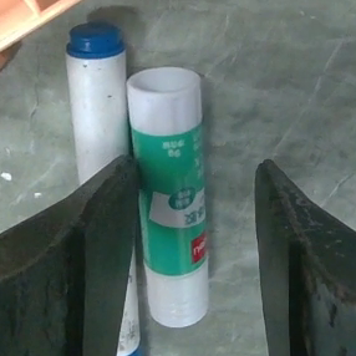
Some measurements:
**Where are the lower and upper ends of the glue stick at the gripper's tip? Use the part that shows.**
column 180, row 327 and column 161, row 67

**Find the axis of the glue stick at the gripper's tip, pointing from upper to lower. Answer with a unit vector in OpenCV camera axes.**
[0.07, 0.88, 0.46]

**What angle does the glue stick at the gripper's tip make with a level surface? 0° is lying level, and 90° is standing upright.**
5°

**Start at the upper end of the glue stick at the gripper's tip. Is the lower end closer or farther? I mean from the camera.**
farther

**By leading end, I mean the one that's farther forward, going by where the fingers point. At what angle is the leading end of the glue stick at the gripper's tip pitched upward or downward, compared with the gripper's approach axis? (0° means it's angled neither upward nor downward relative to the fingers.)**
up by 59°

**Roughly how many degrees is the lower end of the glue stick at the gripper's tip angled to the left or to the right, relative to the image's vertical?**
right by 4°

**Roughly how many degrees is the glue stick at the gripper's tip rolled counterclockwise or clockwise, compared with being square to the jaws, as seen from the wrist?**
CCW by 3°

